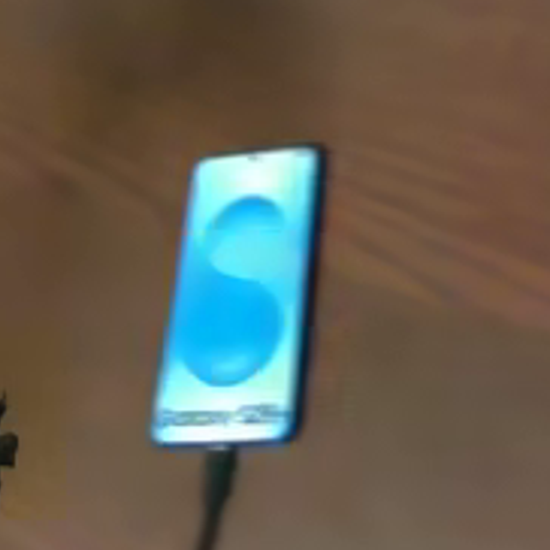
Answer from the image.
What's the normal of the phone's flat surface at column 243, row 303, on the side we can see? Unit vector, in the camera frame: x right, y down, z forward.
[-0.40, -0.35, -0.84]

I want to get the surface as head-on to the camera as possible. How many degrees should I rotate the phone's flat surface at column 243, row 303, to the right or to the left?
turn it to the right by 27 deg

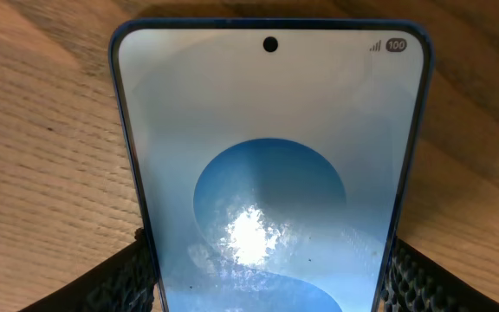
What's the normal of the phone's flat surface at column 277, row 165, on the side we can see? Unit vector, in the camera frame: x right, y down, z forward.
[-0.08, 0.37, -0.92]

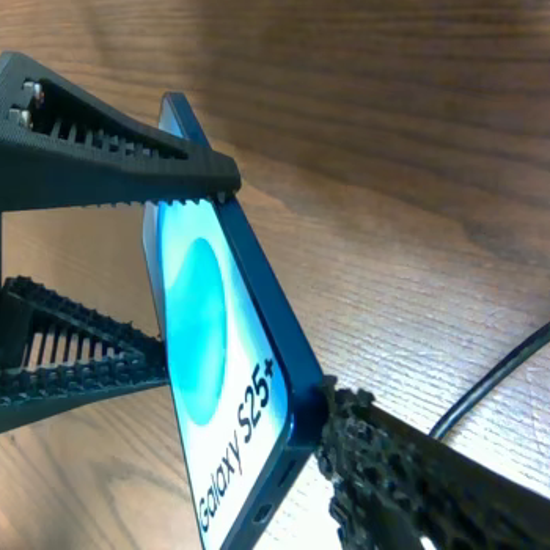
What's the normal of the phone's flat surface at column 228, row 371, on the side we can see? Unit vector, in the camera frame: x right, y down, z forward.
[-0.91, 0.00, -0.42]

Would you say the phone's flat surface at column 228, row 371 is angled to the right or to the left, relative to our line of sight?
to the left

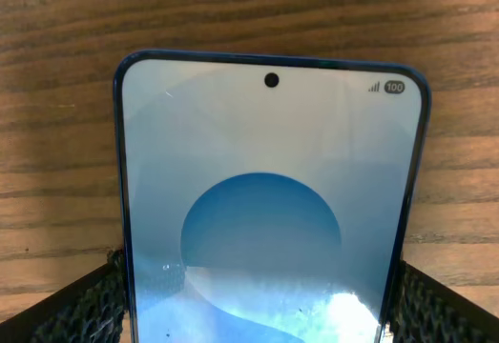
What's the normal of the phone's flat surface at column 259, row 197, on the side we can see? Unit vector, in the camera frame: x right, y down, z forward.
[-0.04, 0.26, -0.96]

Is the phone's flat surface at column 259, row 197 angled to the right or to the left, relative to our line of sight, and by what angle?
to the left by 1 deg

